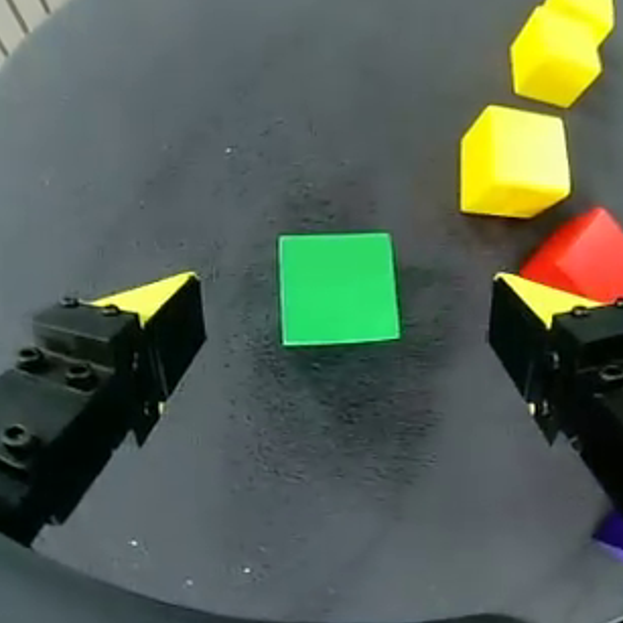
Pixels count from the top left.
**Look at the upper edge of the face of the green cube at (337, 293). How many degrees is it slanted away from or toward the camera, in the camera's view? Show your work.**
Normal (right, down, forward): [0.02, -0.07, -1.00]
Result: away from the camera by 7 degrees

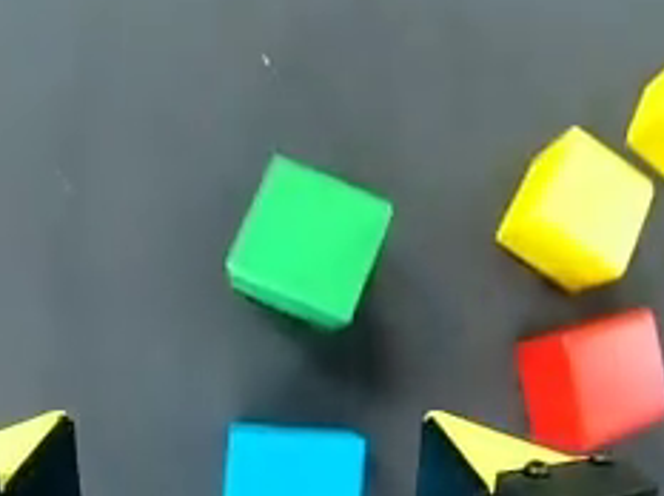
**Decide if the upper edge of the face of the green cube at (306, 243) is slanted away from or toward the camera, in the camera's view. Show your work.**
Normal (right, down, forward): [0.11, -0.21, -0.97]
Result: away from the camera

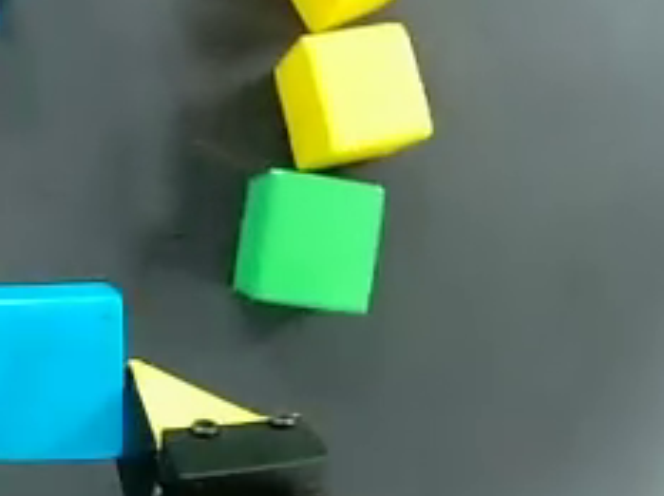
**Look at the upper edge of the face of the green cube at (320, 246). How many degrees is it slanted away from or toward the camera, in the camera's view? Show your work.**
Normal (right, down, forward): [0.33, -0.02, -0.94]
Result: away from the camera by 1 degree

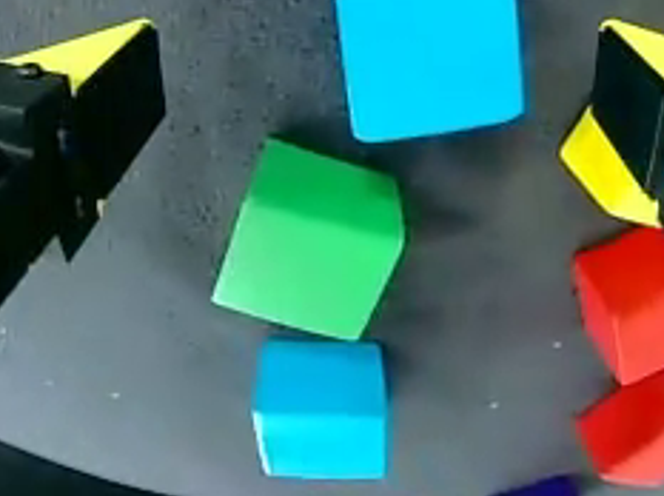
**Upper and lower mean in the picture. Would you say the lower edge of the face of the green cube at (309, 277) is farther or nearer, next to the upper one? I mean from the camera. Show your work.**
Normal (right, down, forward): [-0.05, 0.54, -0.84]
Result: farther

